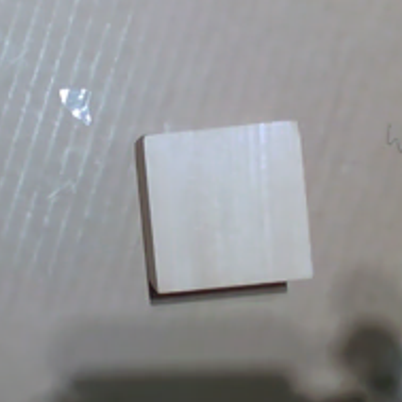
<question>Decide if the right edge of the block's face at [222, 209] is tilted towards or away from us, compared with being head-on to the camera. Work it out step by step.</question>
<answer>Normal (right, down, forward): x=0.14, y=-0.01, z=-0.99
Result: away from us</answer>
